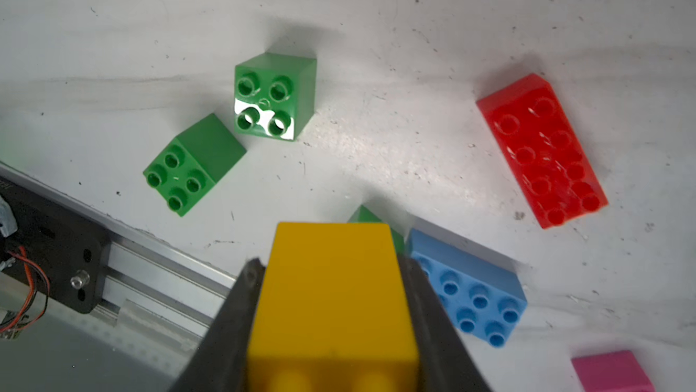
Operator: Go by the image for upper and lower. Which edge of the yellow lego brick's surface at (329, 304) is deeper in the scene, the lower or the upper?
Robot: upper
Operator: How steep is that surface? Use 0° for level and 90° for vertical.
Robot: 86°
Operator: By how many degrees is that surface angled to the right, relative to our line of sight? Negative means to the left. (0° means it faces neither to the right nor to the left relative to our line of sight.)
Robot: 1
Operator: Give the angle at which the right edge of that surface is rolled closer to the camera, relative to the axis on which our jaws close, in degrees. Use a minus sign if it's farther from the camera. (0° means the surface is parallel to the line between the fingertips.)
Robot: -1
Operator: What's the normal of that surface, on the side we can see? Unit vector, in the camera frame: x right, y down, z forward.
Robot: (0.04, -0.82, -0.57)
